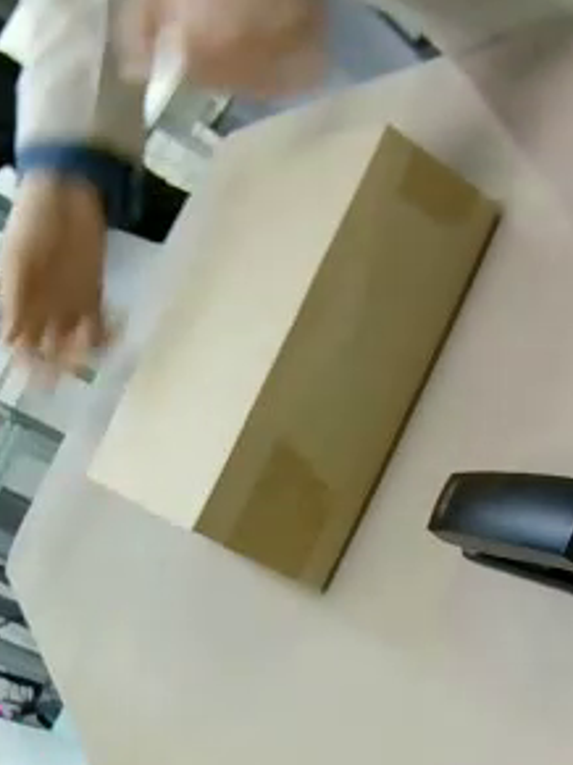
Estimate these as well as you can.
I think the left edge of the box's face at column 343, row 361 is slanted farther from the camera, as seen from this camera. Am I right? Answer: no
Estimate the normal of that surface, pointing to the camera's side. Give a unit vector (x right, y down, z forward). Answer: x=0.48, y=0.06, z=-0.88
